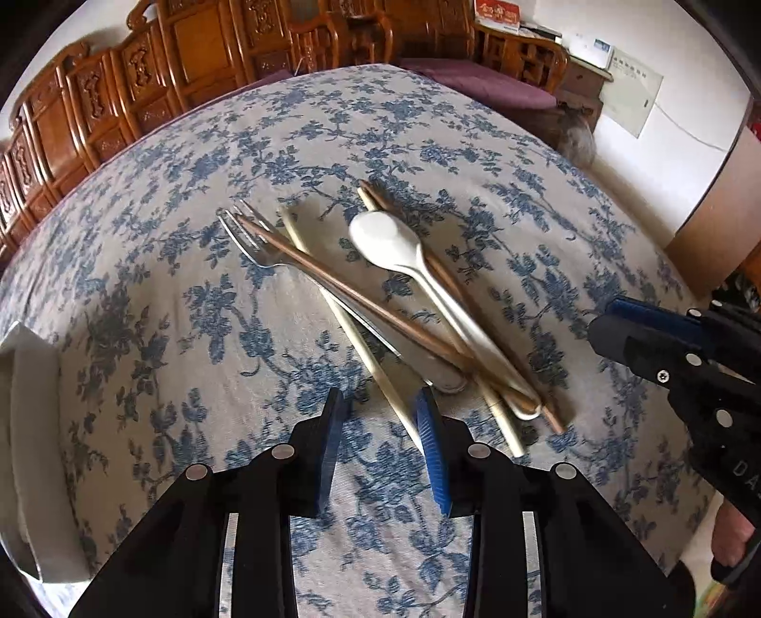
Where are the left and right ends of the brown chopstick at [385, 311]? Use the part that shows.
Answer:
[233, 216] and [534, 409]
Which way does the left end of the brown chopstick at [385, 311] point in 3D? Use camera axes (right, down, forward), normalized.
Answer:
x=-0.81, y=-0.51, z=0.29
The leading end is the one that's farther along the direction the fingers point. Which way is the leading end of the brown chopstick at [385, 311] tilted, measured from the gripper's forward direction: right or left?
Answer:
Left
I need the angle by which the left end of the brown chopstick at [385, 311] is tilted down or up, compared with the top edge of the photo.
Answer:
33 degrees up
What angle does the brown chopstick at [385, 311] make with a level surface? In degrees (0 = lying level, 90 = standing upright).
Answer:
0 degrees
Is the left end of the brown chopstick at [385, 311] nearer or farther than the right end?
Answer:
Farther
